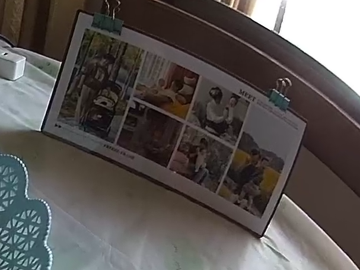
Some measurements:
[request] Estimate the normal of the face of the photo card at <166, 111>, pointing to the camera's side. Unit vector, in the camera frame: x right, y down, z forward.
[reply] [0.18, 0.09, -0.98]
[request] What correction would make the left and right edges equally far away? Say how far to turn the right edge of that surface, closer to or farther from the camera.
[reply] turn it 8° closer to the camera
